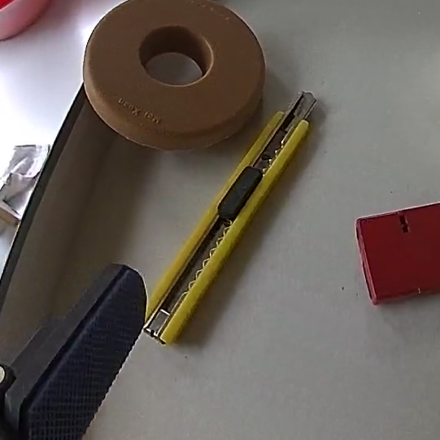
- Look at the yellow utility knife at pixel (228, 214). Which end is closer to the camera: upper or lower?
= The lower end
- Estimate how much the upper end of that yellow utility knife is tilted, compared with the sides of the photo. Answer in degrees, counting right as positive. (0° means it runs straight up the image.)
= 33
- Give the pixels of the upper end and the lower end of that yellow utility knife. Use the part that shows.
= (310, 93) and (150, 336)
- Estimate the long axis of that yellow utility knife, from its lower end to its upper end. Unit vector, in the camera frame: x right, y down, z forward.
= x=0.54, y=-0.81, z=0.23
